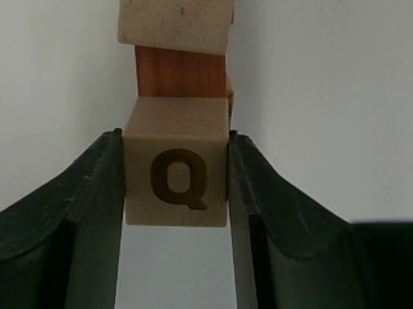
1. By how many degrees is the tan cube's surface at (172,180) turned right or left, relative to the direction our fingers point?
2° left
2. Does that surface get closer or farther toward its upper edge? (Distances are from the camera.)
closer
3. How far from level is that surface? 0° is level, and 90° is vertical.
3°
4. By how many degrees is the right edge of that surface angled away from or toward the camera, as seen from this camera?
4° toward
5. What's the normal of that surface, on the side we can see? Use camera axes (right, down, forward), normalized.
x=-0.01, y=0.41, z=-0.91
